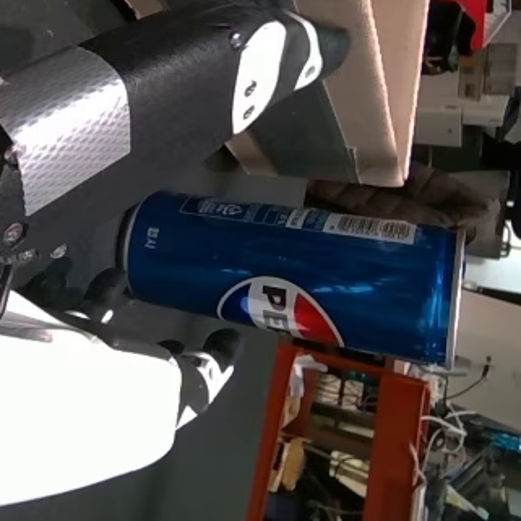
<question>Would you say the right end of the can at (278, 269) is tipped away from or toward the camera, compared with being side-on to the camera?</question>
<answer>toward</answer>
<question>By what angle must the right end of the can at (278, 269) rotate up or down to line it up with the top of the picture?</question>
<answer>turn it up by 11 deg</answer>
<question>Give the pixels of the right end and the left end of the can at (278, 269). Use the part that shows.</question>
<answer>(458, 304) and (121, 238)</answer>
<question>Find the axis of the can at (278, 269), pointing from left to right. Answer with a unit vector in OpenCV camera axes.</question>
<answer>x=0.95, y=0.17, z=-0.26</answer>
